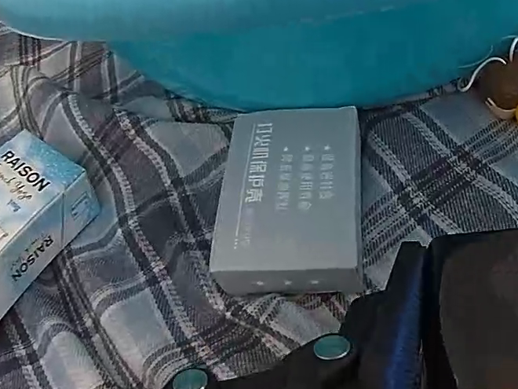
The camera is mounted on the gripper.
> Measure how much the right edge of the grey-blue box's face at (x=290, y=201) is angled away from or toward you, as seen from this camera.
15° toward.
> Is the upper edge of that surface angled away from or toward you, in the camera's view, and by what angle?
32° away.
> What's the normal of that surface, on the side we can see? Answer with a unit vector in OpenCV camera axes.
[-0.27, -0.53, -0.80]
